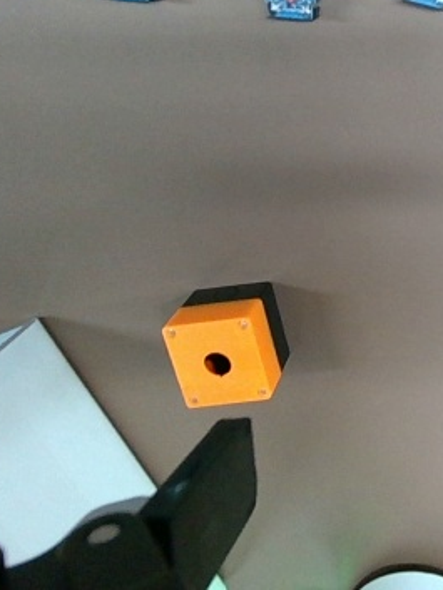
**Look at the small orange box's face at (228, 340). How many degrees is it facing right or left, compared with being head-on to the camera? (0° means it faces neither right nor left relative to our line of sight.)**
19° left

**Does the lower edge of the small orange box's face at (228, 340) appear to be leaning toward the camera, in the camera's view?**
no

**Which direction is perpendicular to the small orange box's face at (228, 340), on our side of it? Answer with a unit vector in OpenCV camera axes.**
[-0.29, 0.48, -0.82]

